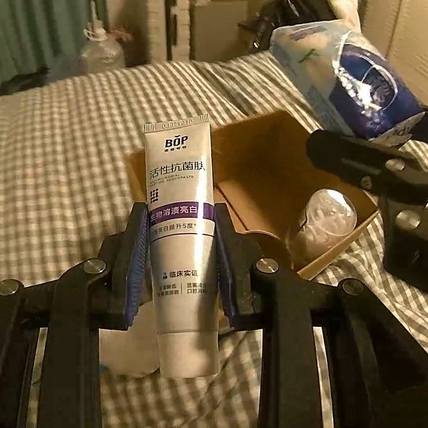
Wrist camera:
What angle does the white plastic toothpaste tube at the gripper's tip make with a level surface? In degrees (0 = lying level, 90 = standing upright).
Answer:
16°
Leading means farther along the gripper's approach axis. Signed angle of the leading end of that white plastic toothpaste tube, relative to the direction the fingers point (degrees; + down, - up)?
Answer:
-45
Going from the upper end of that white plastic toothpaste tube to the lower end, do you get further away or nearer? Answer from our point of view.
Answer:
nearer
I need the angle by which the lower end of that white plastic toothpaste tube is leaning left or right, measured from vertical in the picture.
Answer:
right by 5°
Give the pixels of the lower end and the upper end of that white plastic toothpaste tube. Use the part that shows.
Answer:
[192, 377] and [171, 117]
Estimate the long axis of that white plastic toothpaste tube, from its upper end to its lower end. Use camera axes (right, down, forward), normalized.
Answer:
[0.12, 0.96, -0.24]
